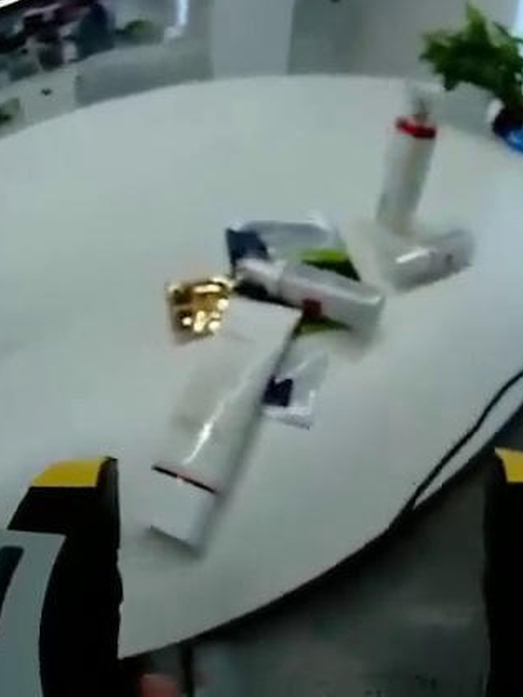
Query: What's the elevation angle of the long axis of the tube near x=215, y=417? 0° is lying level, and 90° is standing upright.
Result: 5°
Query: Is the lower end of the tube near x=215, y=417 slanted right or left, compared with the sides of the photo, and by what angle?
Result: 22° left
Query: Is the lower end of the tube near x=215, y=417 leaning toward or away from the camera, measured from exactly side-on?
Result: toward
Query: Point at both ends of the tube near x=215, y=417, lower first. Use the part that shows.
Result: x=167, y=535 and x=266, y=297
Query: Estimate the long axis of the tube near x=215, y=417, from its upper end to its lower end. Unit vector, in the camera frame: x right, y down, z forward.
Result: x=-0.28, y=0.73, z=-0.62
